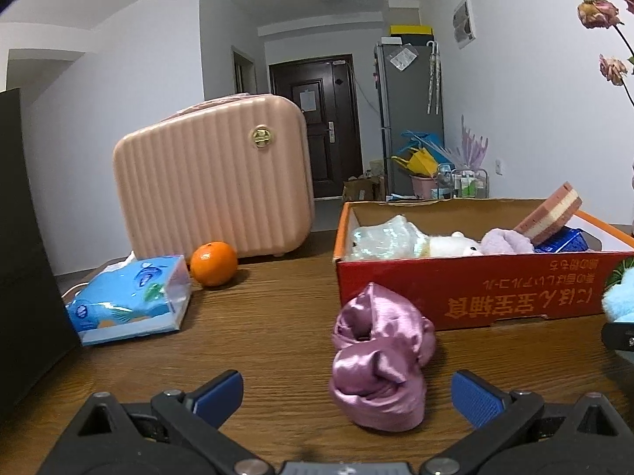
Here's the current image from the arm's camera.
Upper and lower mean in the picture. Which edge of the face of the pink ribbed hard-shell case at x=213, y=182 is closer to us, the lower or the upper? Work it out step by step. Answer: Normal (right, down, forward): (-0.06, 0.30, -0.95)
Result: Upper.
